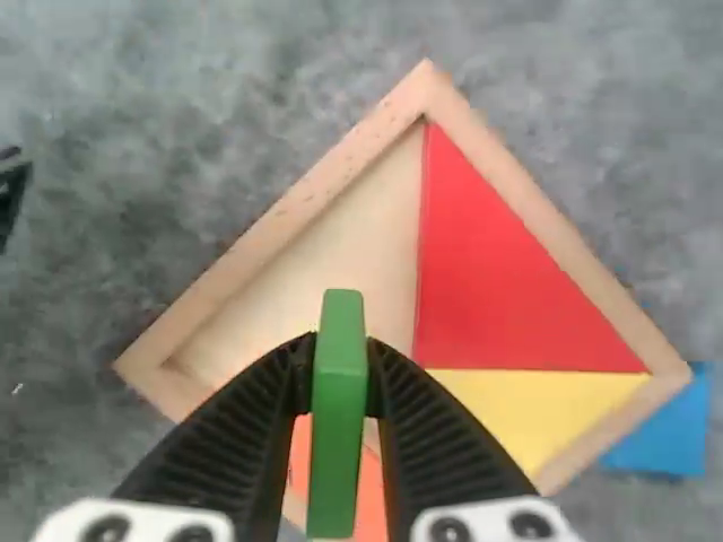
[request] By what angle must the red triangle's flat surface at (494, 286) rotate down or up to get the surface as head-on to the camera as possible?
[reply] turn it 14° up
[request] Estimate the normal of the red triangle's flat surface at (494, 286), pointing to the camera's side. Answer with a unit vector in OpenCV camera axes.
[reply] [0.02, 0.20, -0.98]
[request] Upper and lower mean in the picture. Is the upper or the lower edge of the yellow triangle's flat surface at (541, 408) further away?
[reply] lower
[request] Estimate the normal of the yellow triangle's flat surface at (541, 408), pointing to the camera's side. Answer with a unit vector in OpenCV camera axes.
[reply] [0.03, 0.24, -0.97]
